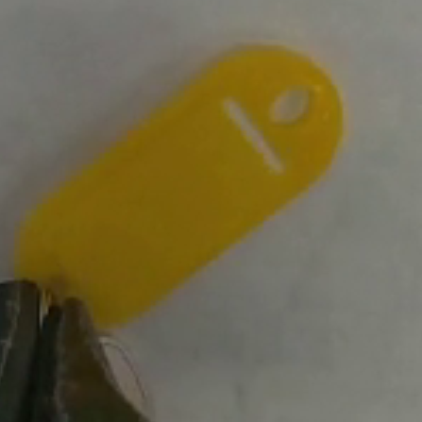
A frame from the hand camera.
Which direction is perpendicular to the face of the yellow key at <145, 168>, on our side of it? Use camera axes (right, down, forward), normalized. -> x=0.04, y=0.24, z=-0.97
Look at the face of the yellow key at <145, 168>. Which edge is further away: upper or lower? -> the lower edge
